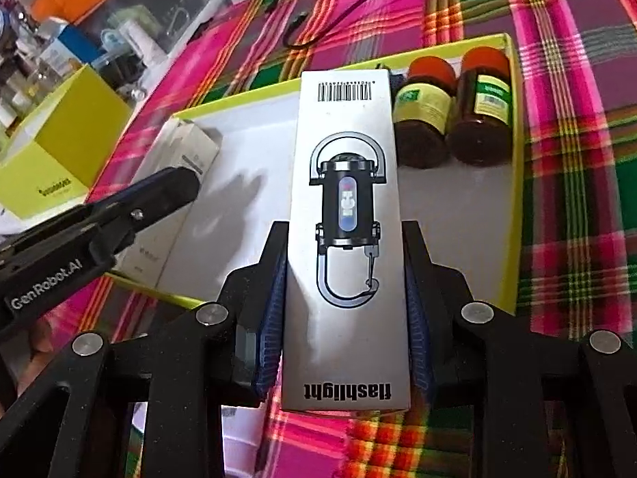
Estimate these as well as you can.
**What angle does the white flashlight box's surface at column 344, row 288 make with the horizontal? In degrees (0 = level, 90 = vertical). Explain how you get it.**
Normal (right, down, forward): x=-0.10, y=-0.35, z=-0.93
Up: x=-0.52, y=-0.46, z=-0.72
Result: 28°

